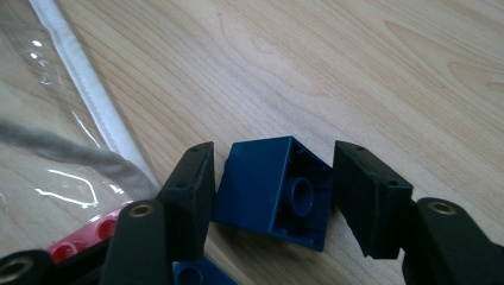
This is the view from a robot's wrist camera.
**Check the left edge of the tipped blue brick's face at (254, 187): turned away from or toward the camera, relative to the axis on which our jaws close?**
Away

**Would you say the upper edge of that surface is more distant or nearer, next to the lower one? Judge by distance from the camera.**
More distant

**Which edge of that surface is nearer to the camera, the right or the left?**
Right

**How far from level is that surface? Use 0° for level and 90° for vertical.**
38 degrees

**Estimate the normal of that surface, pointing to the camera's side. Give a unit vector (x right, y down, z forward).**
x=-0.59, y=-0.47, z=-0.66

